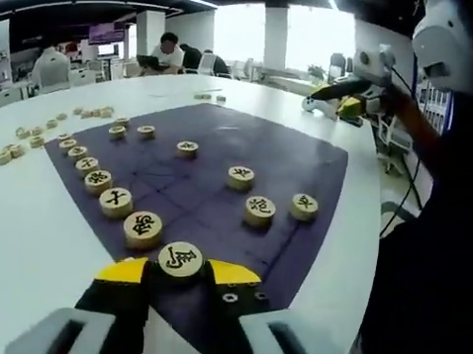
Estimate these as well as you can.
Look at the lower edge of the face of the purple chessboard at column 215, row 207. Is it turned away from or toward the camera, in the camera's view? Toward the camera.
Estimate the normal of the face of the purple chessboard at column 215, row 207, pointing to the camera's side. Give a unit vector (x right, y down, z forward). (0.17, -0.84, -0.52)
